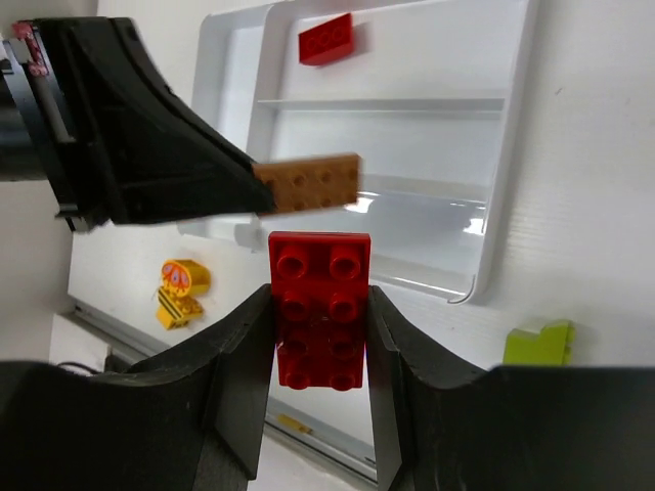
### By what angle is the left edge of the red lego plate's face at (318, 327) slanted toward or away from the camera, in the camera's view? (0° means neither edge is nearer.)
away by 2 degrees

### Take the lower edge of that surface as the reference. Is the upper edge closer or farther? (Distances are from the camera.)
closer

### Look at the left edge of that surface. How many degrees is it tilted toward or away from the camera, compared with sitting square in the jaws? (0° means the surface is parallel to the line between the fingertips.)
toward by 1 degree

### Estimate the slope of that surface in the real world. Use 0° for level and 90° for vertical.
38 degrees

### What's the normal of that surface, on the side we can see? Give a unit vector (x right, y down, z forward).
(-0.01, 0.33, -0.94)

